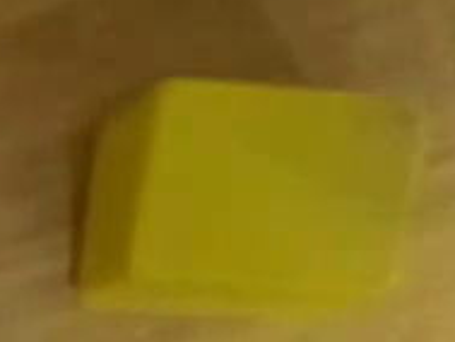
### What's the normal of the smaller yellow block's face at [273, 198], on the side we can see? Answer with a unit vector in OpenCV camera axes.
x=0.28, y=0.29, z=-0.91

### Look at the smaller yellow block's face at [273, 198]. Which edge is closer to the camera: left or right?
left

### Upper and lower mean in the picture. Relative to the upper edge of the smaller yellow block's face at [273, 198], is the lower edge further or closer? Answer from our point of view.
further

